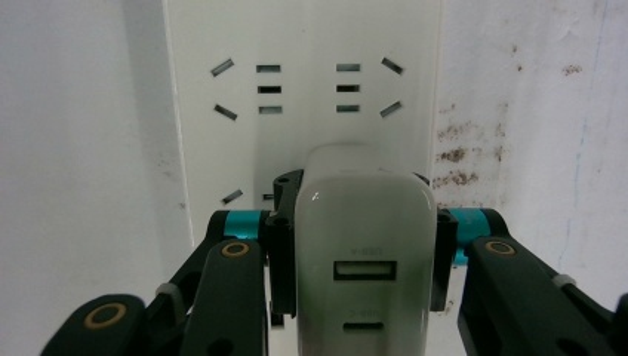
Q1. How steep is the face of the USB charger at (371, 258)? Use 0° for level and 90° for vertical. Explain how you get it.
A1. Normal (right, down, forward): [0.02, 0.20, -0.98]
Up: [0.07, 0.25, -0.97]
Result: 4 degrees

